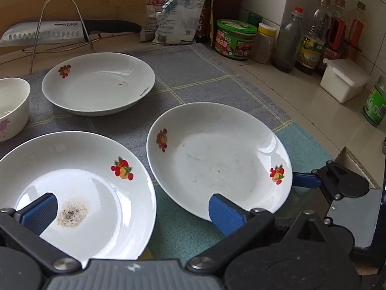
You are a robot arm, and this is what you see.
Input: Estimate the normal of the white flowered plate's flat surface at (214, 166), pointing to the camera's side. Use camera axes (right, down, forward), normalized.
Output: x=0.21, y=-0.68, z=-0.71
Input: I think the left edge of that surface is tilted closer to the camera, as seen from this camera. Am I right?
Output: Yes
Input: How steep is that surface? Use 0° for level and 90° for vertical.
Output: 2°
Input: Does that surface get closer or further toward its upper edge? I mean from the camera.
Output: Further
